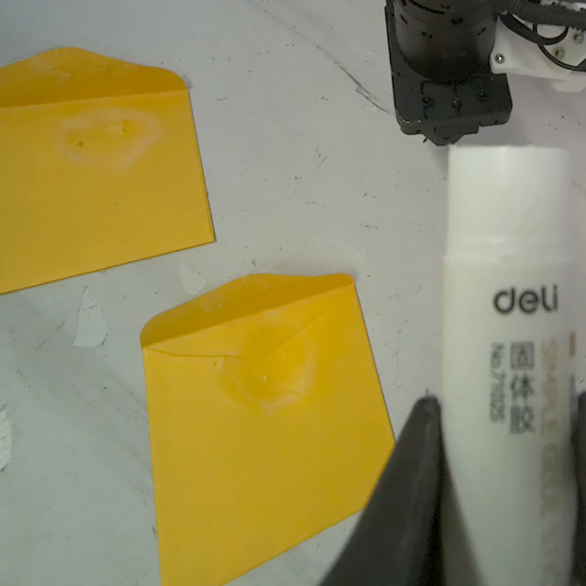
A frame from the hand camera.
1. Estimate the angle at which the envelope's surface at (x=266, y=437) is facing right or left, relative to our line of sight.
Left by 2 degrees.
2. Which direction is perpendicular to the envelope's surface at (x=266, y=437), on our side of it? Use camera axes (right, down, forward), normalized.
(0.00, -0.30, -0.95)
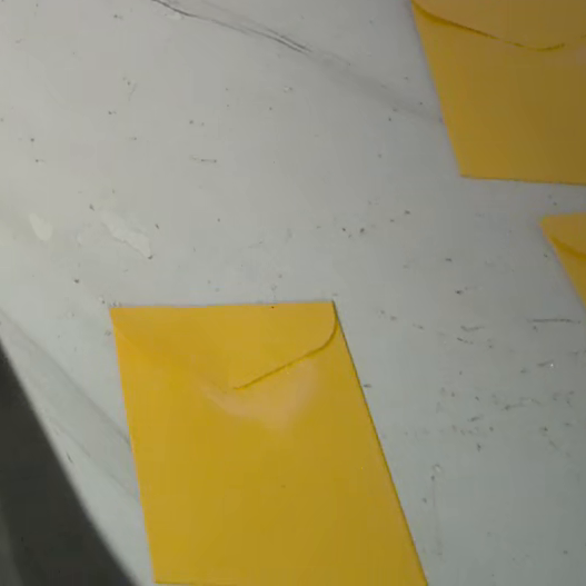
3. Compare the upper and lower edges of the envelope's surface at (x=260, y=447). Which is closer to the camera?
Lower.
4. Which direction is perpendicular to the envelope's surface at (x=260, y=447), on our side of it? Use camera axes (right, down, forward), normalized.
(0.11, -0.28, -0.95)
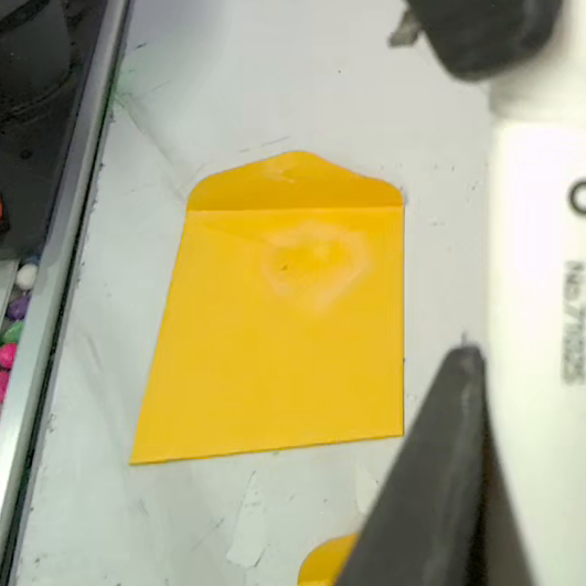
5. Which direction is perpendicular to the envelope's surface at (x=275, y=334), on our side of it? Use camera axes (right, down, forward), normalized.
(-0.04, -0.46, -0.89)
